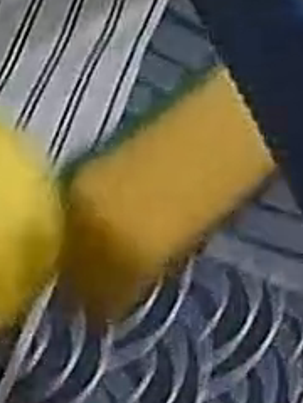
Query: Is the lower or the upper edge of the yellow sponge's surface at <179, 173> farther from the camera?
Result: upper
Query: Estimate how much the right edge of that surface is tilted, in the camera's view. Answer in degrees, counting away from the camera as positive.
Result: 22
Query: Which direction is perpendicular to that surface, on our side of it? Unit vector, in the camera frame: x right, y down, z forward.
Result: (0.33, -0.34, -0.88)
